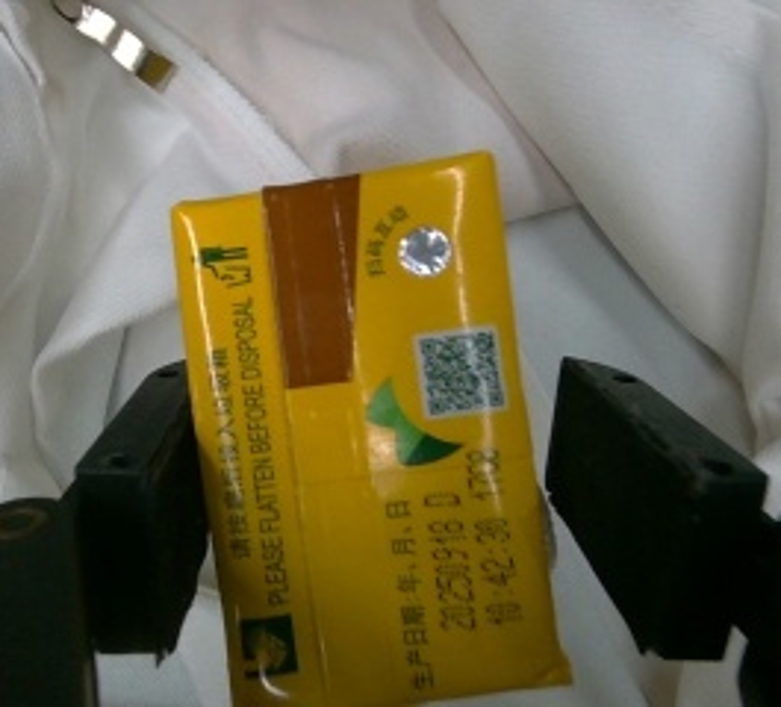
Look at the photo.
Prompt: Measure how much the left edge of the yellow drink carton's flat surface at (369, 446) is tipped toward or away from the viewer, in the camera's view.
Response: Toward by 1°

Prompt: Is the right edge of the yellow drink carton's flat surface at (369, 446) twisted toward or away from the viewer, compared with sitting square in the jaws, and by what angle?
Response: Toward by 4°

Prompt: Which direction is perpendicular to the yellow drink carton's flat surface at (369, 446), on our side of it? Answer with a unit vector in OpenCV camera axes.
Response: [0.05, -0.04, -1.00]

